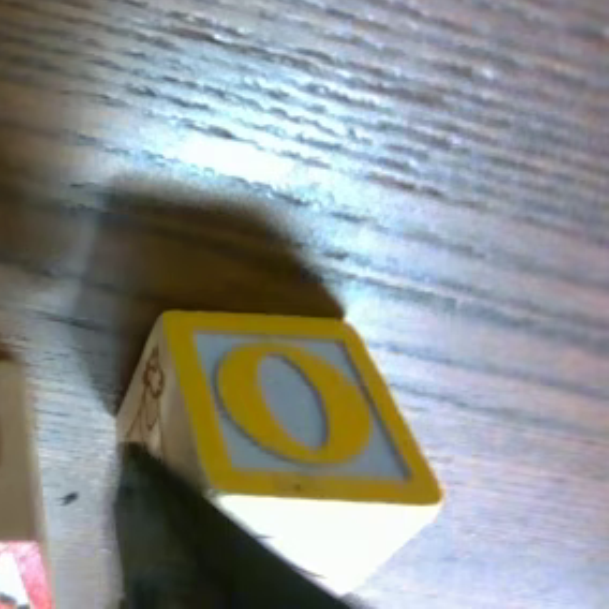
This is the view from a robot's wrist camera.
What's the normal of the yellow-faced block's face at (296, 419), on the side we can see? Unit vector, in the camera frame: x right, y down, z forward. x=0.38, y=-0.64, z=-0.67
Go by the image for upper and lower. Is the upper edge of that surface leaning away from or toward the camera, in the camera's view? Away from the camera.
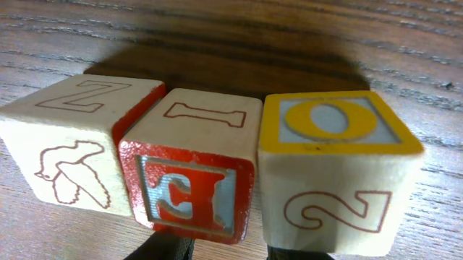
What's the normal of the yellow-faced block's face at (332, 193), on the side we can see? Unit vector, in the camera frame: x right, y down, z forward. x=-0.13, y=0.47, z=-0.87
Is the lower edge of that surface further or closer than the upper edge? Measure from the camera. Further.
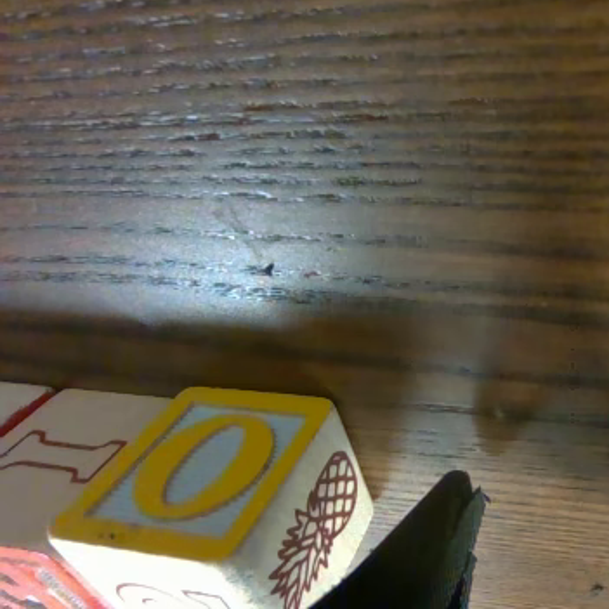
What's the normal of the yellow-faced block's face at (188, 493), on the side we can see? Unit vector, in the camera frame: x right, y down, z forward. x=-0.26, y=-0.80, z=-0.54
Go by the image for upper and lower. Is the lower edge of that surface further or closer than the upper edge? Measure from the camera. Closer.
